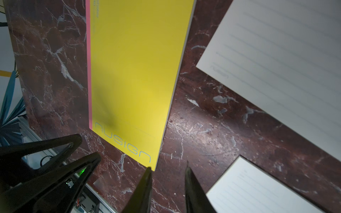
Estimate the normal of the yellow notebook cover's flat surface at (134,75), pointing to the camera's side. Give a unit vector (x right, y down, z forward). x=-0.41, y=0.26, z=-0.87
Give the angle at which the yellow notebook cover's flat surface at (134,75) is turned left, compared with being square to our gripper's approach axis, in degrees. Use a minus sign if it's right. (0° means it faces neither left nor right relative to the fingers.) 25
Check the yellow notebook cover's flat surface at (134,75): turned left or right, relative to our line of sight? Left.
